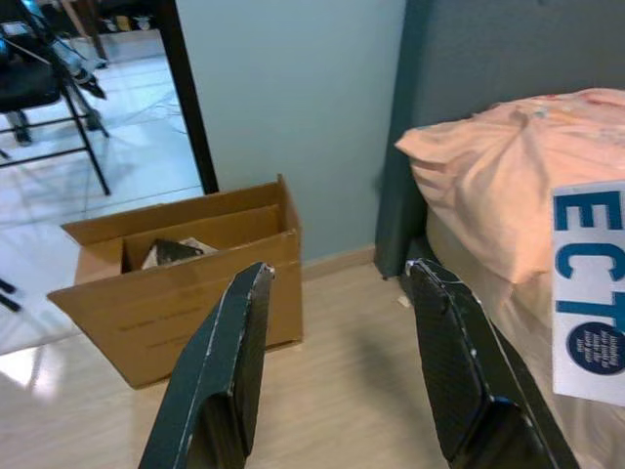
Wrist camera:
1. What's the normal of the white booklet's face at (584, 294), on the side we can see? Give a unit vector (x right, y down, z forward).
x=-0.69, y=-0.11, z=-0.72
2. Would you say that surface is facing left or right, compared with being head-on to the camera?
Left.
